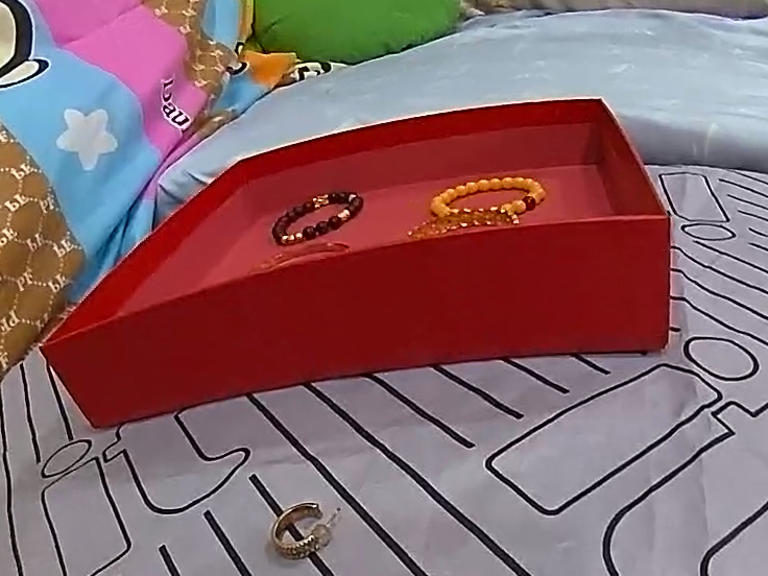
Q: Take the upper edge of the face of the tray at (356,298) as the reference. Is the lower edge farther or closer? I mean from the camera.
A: farther
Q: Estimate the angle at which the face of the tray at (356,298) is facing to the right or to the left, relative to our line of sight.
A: 13° to the left
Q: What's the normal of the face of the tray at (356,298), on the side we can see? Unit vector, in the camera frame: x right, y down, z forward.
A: (-0.16, 0.49, -0.85)
